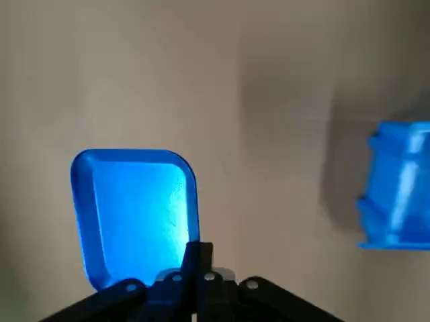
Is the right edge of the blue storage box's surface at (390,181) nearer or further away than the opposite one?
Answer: Nearer
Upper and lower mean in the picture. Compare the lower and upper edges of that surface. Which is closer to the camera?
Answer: Lower
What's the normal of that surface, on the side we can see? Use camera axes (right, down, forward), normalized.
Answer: [-0.98, -0.08, 0.19]
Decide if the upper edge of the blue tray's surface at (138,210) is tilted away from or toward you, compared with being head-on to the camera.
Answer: Toward
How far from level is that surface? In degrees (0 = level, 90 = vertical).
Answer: 8 degrees
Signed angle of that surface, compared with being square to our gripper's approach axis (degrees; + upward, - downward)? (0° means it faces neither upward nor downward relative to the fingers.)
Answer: -6
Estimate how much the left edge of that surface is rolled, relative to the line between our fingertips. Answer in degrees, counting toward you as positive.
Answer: -10
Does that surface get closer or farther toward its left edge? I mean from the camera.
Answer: Farther
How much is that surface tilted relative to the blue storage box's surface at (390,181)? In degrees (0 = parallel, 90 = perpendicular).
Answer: 89 degrees
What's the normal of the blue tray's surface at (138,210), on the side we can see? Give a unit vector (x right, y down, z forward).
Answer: [-0.18, 0.22, -0.96]
